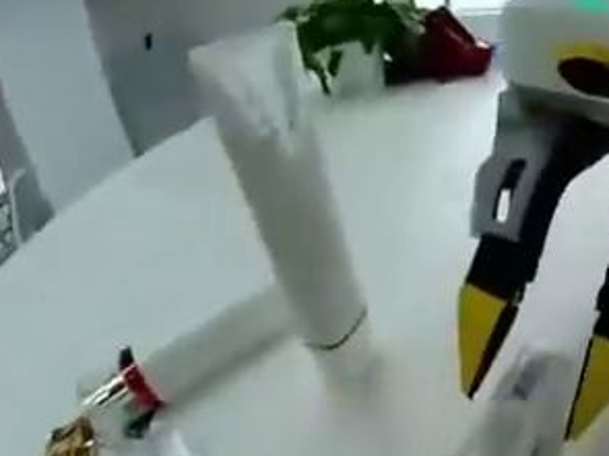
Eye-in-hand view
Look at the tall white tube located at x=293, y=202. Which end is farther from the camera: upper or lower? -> the lower end
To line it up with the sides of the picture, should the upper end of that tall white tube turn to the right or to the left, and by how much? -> turn it to the right by 18°
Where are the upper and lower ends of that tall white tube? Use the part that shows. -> x=242, y=31 and x=353, y=375
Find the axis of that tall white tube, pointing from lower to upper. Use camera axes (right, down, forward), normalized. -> [-0.30, -0.87, -0.39]
